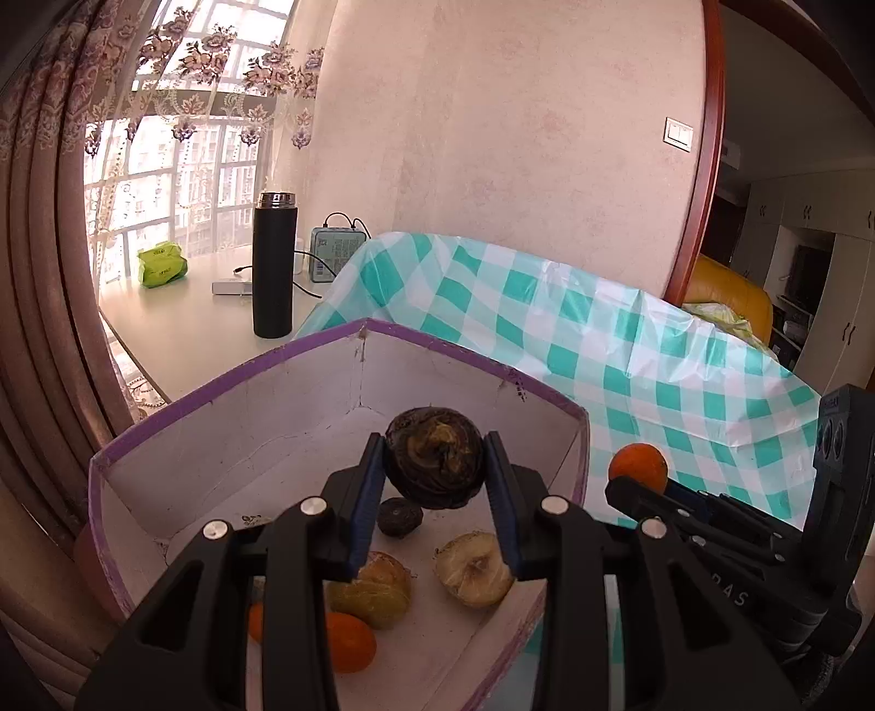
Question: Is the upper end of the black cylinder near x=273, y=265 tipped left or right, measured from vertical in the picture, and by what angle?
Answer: Right by 2 degrees

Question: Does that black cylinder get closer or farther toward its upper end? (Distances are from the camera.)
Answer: Closer

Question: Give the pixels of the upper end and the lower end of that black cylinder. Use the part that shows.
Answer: x=278, y=192 and x=273, y=338

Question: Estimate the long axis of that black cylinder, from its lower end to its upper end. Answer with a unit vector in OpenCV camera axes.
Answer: (0.18, -0.88, -0.44)

